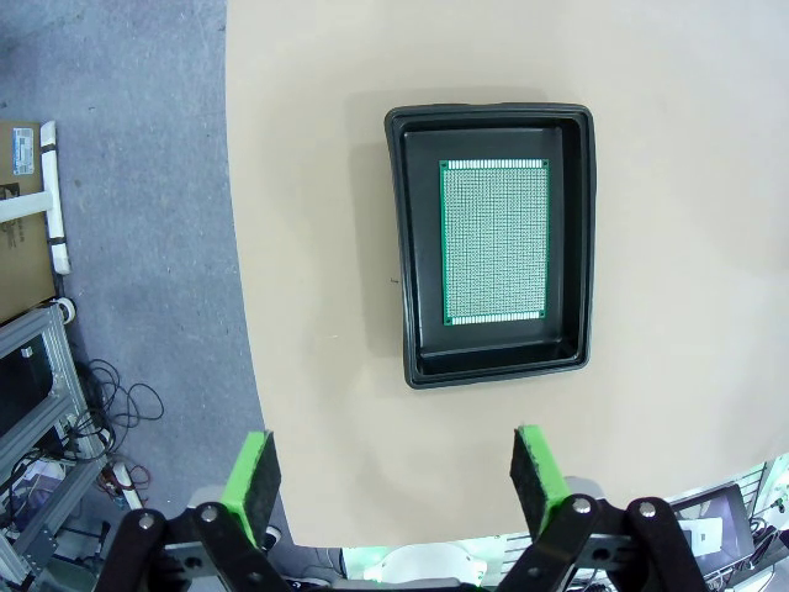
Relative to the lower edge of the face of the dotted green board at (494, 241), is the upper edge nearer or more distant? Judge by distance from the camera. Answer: Nearer
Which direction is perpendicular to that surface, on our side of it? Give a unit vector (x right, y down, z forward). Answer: (0.04, 0.29, -0.96)
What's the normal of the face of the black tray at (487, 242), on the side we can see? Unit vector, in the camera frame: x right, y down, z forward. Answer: (0.04, 0.29, -0.96)
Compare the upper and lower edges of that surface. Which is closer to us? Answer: Upper
